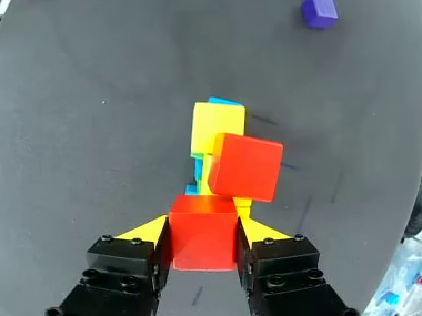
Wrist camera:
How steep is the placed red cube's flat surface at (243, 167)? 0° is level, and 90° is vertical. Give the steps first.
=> Normal (right, down, forward): (0.06, 0.17, -0.98)
Up: (0.08, 0.07, -0.99)
Result: 6°
